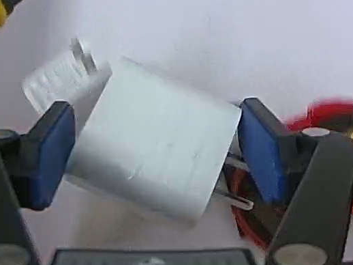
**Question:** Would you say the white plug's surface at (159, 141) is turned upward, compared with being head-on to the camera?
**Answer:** yes

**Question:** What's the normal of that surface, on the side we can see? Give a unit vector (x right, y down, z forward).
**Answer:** (0.06, -0.35, -0.94)

